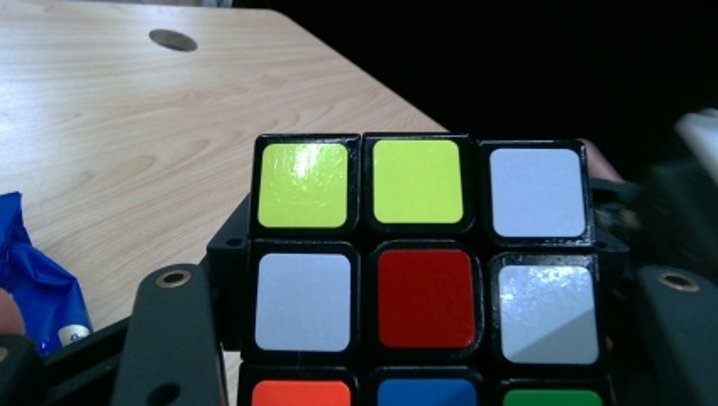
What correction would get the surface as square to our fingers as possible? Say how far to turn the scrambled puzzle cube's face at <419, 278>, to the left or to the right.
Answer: Turn it to the right by 4°
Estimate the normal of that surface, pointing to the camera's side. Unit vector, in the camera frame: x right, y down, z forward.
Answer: (-0.06, -0.15, -0.99)
